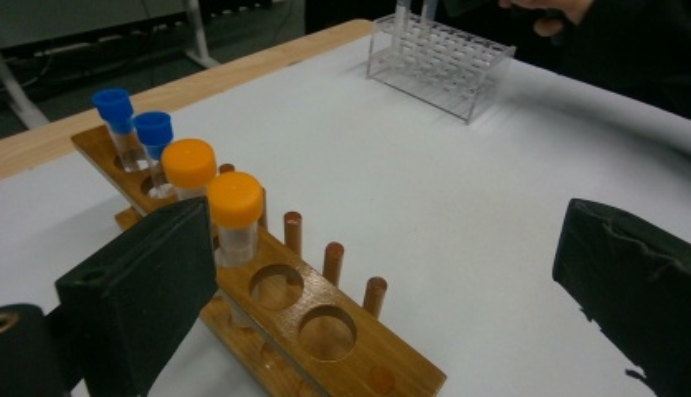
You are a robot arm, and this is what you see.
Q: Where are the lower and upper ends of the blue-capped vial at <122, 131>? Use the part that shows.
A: <137, 170> and <107, 89>
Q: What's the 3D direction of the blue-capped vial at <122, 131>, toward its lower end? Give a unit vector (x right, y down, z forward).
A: [-0.08, 0.75, 0.66]
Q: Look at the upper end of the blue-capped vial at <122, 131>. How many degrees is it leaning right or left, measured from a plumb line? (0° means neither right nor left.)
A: Right by 2 degrees
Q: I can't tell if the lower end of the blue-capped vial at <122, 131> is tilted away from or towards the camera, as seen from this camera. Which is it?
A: Away
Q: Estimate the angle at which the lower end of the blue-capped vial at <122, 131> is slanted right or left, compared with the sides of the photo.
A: Right by 20 degrees
